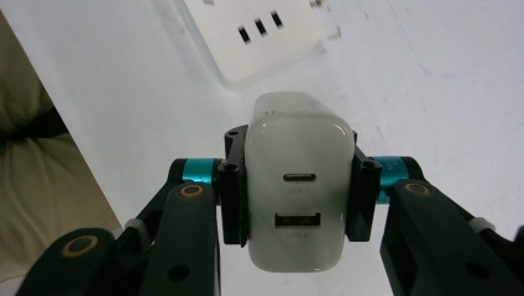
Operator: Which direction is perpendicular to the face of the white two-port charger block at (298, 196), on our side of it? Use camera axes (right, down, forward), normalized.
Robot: (-0.02, 0.26, -0.97)
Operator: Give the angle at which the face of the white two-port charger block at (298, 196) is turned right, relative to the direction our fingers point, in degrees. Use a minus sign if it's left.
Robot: -1
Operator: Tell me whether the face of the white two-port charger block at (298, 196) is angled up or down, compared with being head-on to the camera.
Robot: Down
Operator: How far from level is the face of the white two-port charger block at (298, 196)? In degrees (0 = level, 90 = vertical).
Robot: 16°
